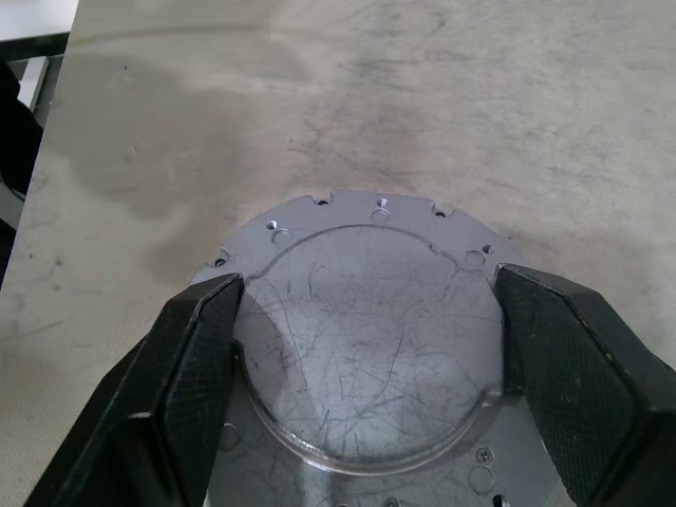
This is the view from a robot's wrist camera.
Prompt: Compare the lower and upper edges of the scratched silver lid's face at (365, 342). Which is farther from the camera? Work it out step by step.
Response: Normal (right, down, forward): [-0.03, -0.52, -0.85]
Result: upper

